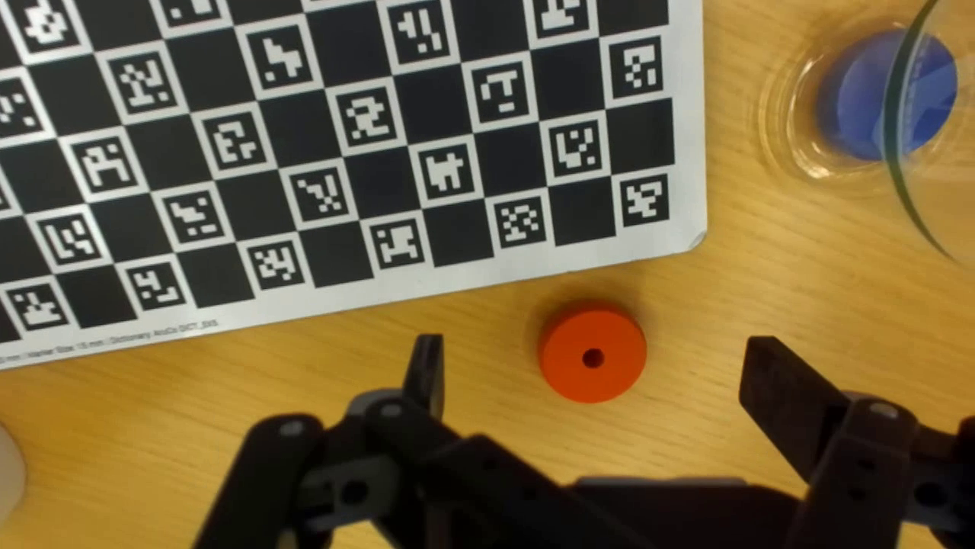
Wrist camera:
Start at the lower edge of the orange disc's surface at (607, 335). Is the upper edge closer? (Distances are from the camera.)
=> yes
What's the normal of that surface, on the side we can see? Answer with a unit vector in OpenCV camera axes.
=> (0.02, 0.30, -0.95)
